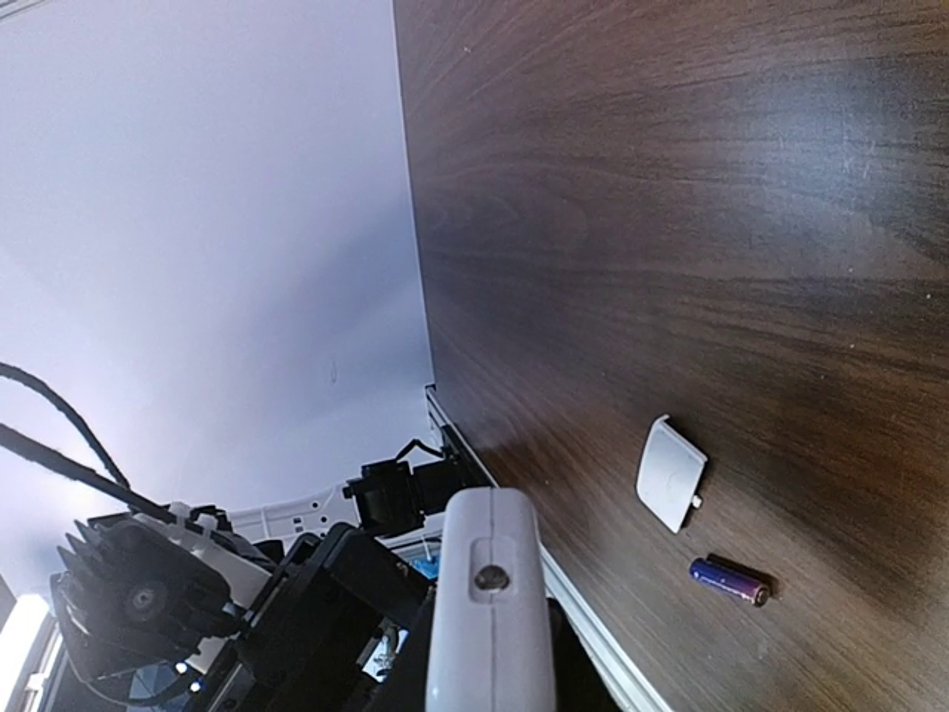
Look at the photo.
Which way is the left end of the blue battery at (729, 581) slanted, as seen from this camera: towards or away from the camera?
away from the camera
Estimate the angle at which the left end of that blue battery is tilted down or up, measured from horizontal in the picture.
up by 22 deg
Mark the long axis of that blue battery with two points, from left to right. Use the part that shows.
(690, 565) and (769, 596)
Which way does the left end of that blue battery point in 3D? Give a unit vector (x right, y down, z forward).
x=-0.30, y=0.06, z=0.95
